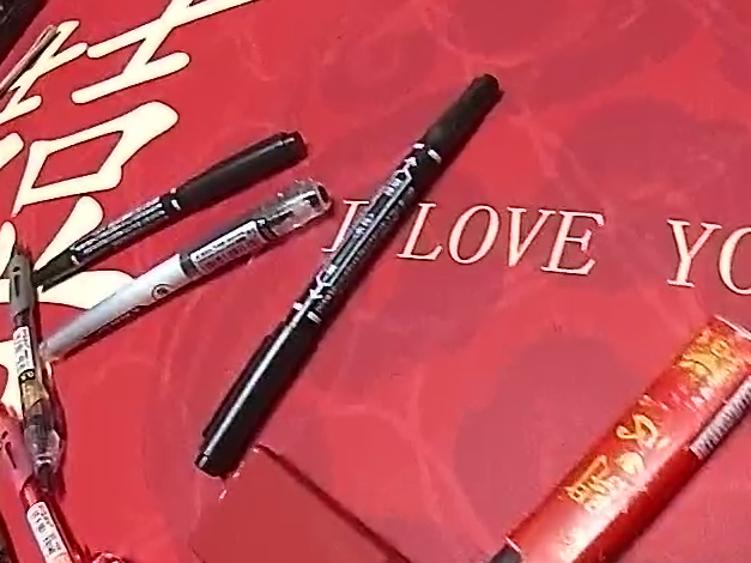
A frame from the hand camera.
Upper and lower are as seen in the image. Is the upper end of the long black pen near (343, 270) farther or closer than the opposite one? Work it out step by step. Ends: upper (495, 78); lower (205, 473)
Axis, lower to upper (right, down, forward): [0.58, -0.80, 0.15]
Result: farther
